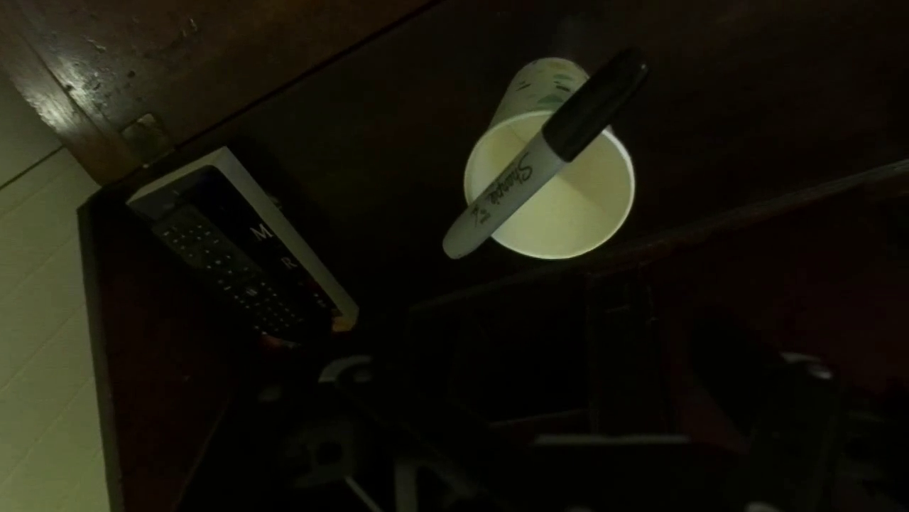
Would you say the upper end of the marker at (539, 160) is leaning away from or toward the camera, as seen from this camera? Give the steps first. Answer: Ends: upper (643, 54); lower (447, 254)
Axis, lower to upper (right, down, forward): x=0.58, y=-0.58, z=-0.58
Result: toward
